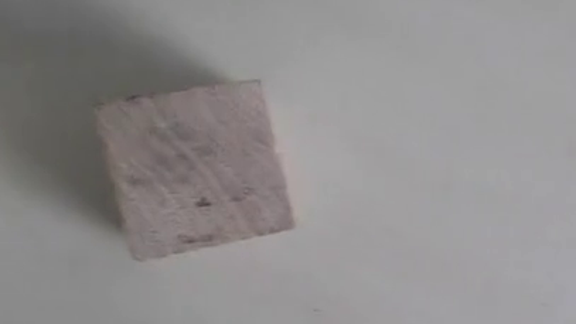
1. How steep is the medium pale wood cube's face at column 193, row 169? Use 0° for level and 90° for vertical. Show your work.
Normal (right, down, forward): (0.00, -0.05, -1.00)
Up: (0.06, -0.06, -1.00)
Result: 3°
